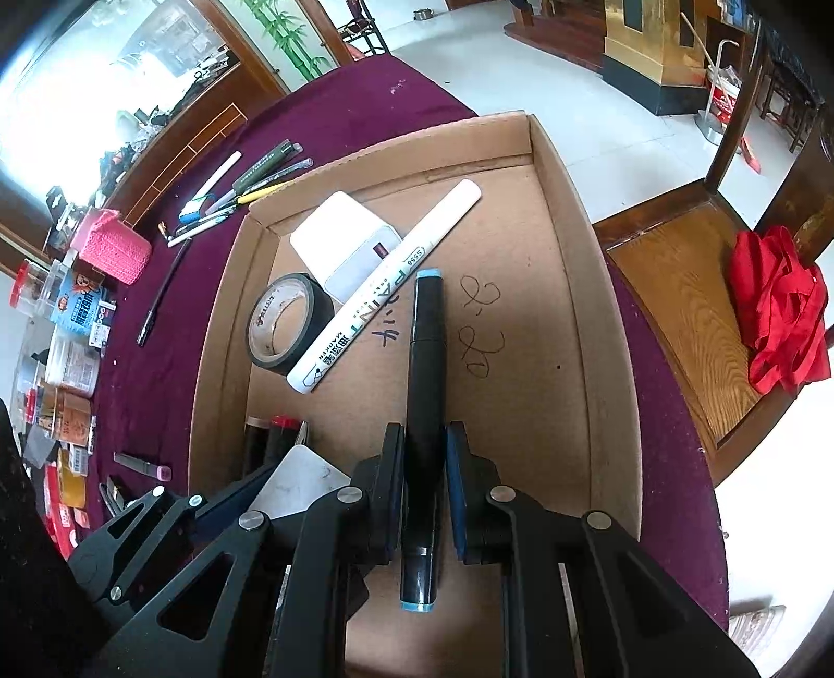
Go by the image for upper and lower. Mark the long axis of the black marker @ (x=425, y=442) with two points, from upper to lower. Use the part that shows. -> (x=430, y=269) and (x=418, y=611)
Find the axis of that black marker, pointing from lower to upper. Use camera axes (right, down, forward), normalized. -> x=0.04, y=-0.93, z=0.36
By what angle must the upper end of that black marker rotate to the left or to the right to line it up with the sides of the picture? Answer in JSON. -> {"turn": "left", "degrees": 2}
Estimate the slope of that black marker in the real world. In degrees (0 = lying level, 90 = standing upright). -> 1 degree
